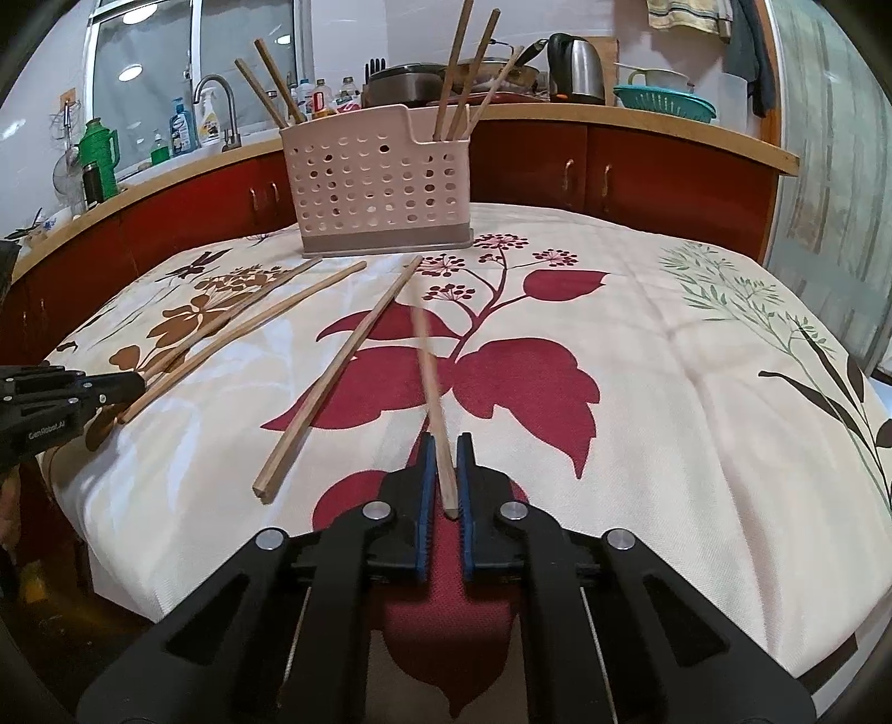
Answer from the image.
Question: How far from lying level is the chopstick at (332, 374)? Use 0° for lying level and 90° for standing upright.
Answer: 1 degree.

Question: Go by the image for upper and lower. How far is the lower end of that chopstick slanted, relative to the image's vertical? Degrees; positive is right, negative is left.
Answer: -34

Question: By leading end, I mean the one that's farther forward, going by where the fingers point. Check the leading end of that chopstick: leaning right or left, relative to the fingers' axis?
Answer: Right.

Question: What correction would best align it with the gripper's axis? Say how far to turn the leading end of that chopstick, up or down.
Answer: Turn it down by 22 degrees.

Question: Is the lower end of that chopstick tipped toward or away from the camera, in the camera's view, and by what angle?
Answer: Toward by 50 degrees.

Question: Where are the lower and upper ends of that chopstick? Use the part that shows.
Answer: (255, 497) and (419, 255)

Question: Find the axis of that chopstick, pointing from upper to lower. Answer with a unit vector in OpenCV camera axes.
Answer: (-0.20, 0.60, -0.77)

